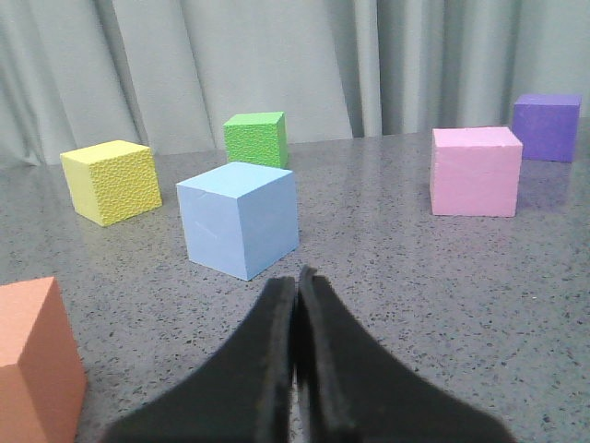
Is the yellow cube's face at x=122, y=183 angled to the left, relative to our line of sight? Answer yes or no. No
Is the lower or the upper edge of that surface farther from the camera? Lower
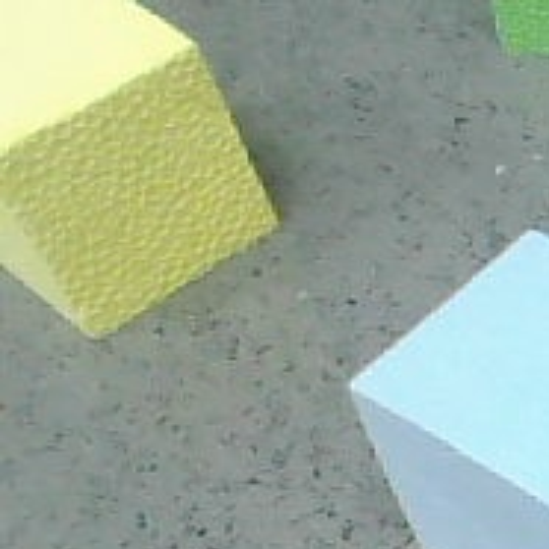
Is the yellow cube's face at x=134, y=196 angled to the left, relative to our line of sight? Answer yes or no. No
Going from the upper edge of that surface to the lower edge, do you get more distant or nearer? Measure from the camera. More distant
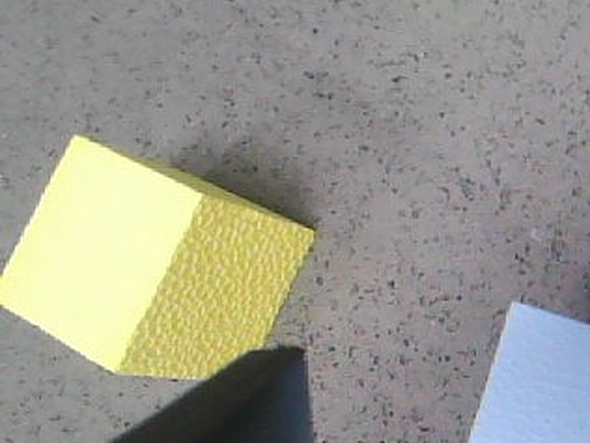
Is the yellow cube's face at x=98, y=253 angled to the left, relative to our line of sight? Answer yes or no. Yes
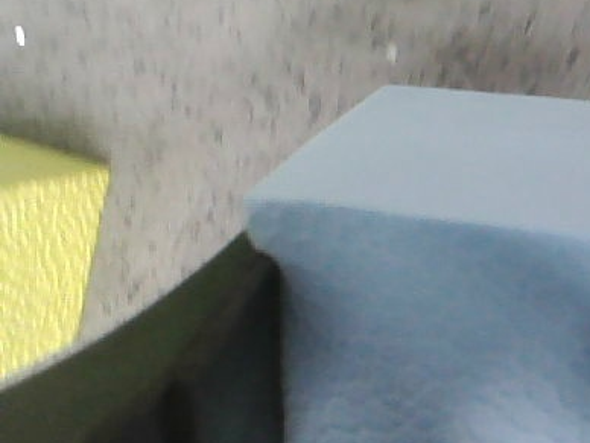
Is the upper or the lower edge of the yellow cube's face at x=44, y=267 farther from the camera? Lower
